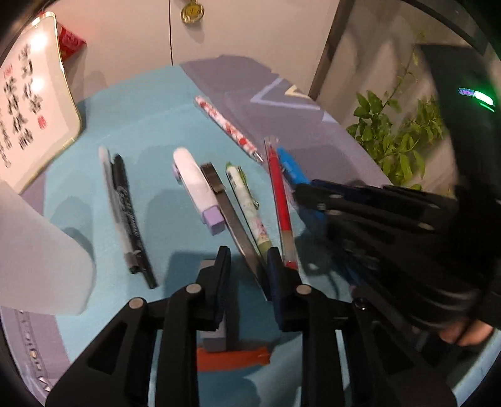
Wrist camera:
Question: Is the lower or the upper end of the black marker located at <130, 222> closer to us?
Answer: the lower end

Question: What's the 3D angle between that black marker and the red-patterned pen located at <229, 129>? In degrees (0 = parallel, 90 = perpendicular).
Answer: 7°

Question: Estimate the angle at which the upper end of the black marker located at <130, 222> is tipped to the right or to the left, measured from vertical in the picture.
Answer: to the left by 15°

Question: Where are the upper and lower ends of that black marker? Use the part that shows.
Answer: <117, 154> and <154, 288>

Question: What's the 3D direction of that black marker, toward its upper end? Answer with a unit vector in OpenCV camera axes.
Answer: x=-0.51, y=-0.79, z=0.34

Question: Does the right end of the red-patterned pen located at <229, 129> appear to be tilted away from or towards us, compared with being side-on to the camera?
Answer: towards us

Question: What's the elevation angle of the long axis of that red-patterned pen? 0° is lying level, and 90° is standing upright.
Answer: 2°

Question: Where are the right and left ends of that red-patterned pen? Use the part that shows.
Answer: <262, 163> and <195, 97>

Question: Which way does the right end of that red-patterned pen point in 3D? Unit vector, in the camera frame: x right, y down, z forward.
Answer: x=0.61, y=0.74, z=-0.29

